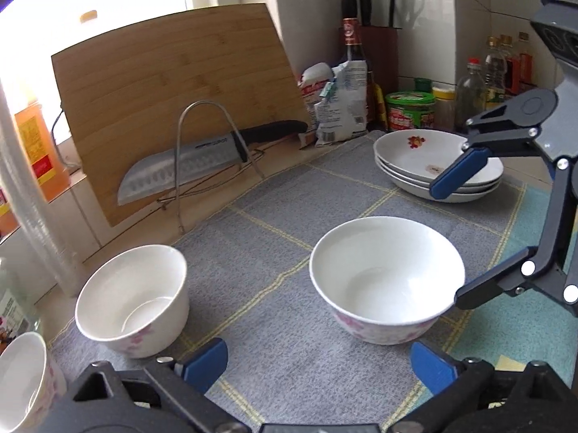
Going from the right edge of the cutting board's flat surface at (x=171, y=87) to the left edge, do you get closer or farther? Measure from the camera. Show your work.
Normal (right, down, forward): (0.60, 0.01, -0.80)
Result: Closer.

